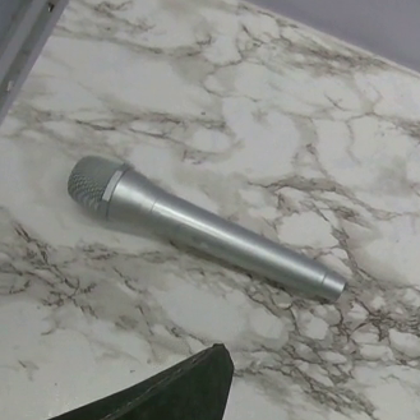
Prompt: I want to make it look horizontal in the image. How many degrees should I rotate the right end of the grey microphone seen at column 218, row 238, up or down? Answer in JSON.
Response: {"turn": "up", "degrees": 24}

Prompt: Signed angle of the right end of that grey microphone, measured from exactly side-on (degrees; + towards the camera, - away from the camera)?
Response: 1

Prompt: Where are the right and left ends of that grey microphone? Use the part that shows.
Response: column 341, row 292 and column 71, row 172

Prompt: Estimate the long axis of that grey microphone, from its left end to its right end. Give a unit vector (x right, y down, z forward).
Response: x=0.91, y=0.42, z=-0.04

